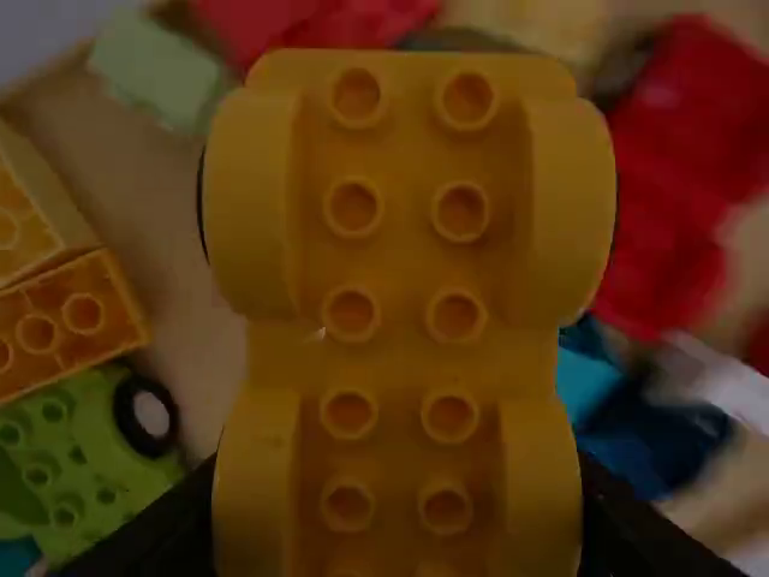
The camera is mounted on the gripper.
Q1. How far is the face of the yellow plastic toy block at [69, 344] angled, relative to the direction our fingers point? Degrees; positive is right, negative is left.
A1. 4

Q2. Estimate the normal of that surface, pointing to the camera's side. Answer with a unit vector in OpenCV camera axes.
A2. (0.03, 0.07, -1.00)

